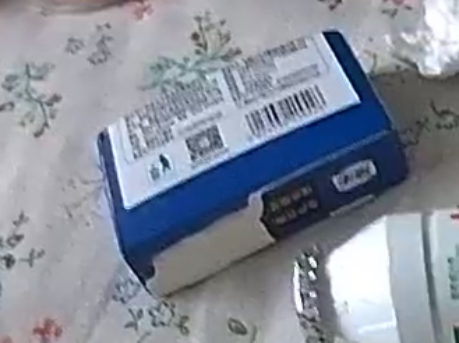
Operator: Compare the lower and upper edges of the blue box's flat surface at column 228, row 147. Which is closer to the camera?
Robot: lower
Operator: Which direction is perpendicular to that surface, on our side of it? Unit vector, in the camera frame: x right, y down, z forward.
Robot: (-0.30, -0.66, -0.69)
